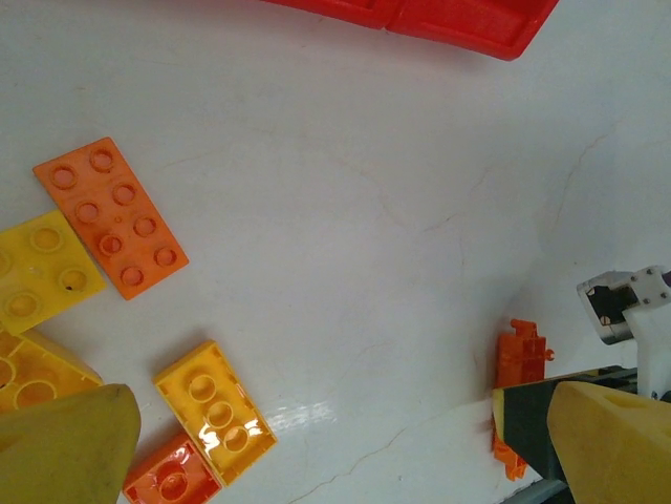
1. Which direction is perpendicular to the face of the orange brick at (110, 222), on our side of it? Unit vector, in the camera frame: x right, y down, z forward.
(0.55, -0.03, -0.83)
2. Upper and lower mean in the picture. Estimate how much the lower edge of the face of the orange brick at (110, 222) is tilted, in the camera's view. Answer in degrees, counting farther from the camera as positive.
-5
